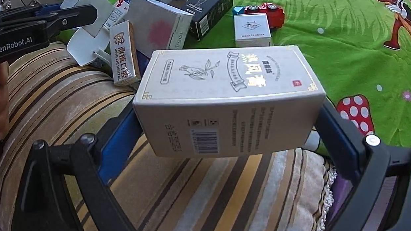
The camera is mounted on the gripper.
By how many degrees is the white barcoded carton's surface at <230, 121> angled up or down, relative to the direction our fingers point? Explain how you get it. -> Normal (right, down, forward): [-0.03, 0.73, -0.69]
Fingers: [0.11, -0.60, 0.79]
Result: 10° down.
